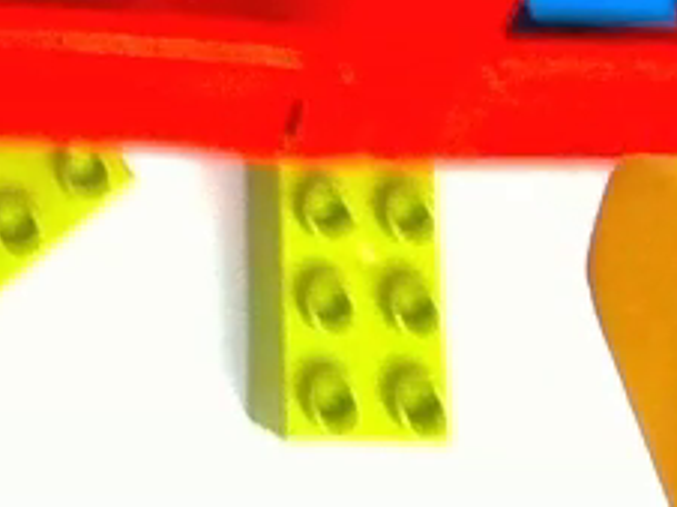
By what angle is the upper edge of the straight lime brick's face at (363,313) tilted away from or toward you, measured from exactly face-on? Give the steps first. Normal (right, down, forward): (0.38, 0.09, -0.92)
Result: 8° toward me
